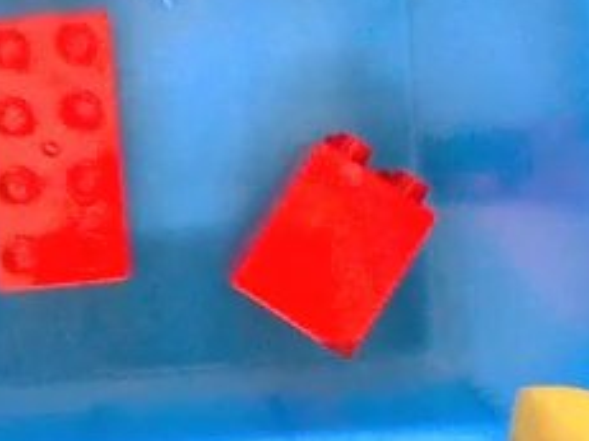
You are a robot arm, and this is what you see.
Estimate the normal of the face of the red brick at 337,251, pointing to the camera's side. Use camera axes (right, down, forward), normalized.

(0.14, 0.02, -0.99)

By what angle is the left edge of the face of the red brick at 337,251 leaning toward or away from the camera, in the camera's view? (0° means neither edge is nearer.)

toward by 10°

